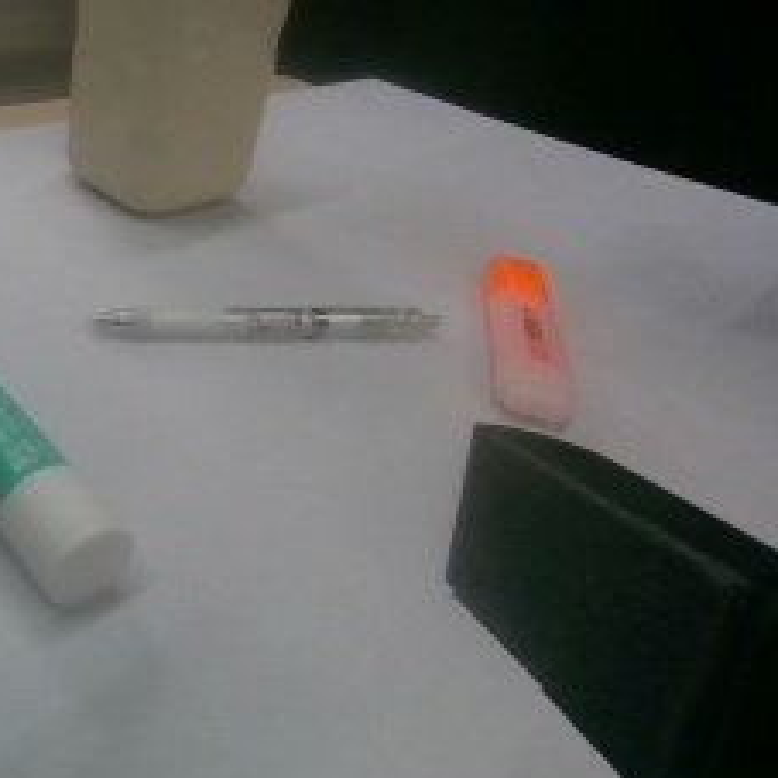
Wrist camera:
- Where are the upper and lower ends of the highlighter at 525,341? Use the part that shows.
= 508,255 and 542,428
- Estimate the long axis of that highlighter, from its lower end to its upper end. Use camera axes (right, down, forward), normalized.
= (0.02, -0.57, 0.82)
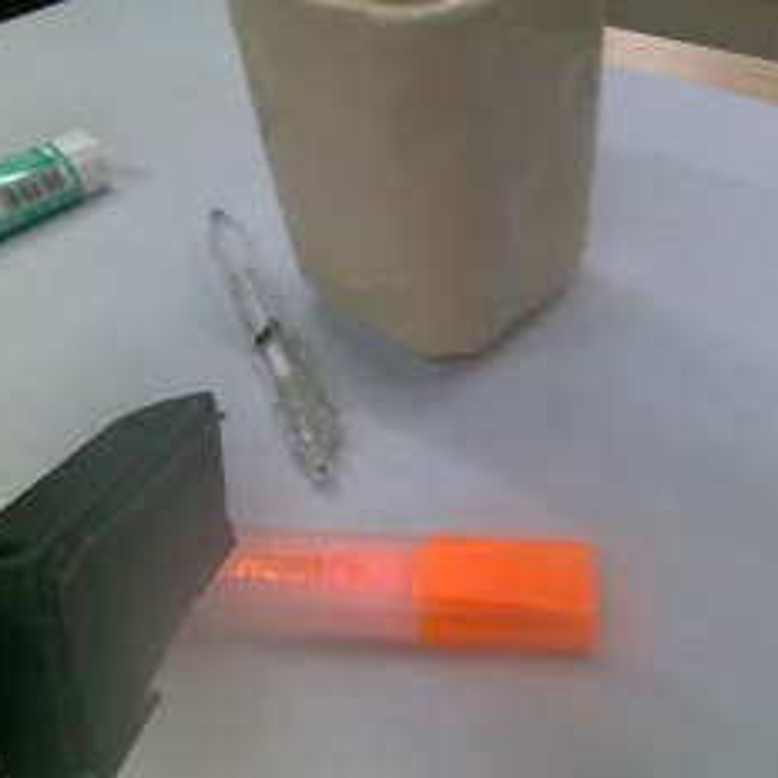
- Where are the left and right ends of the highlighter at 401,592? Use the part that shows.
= 199,580 and 595,602
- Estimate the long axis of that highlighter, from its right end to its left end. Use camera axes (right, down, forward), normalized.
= (-0.97, -0.03, 0.23)
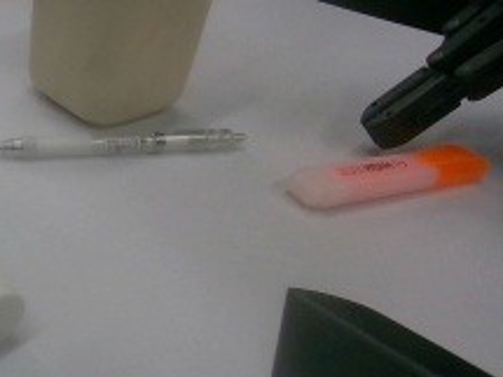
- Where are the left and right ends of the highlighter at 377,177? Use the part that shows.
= 289,192 and 487,159
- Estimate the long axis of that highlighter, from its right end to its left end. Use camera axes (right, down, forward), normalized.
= (-0.77, 0.11, -0.63)
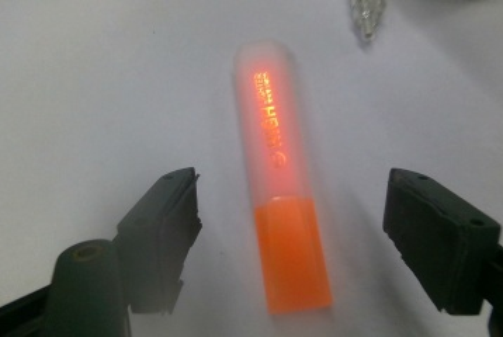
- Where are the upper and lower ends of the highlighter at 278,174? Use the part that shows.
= 257,42 and 300,310
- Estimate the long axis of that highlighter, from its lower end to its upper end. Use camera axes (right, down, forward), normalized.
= (-0.12, -0.93, 0.34)
